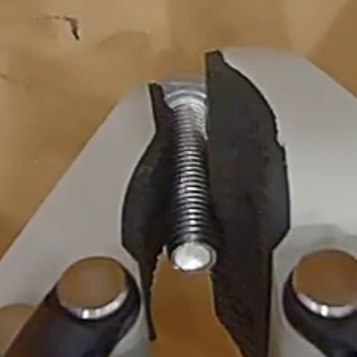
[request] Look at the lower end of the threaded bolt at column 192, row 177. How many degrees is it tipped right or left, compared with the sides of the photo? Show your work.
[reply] Ends: lower column 197, row 273; upper column 187, row 82
Result: Right by 3°.
